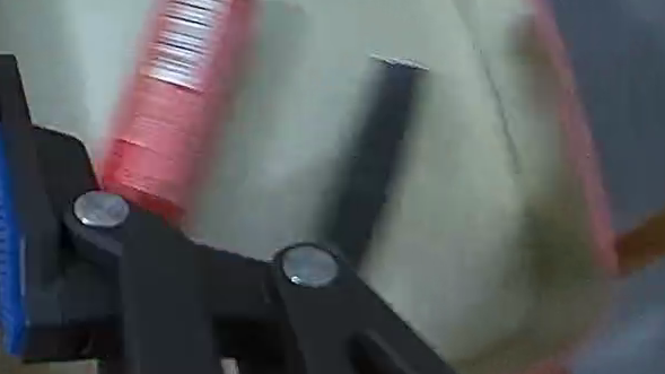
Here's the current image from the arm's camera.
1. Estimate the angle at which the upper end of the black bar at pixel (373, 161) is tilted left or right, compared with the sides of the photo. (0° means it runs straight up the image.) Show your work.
Ends: upper (405, 61); lower (334, 259)
Result: 20° right
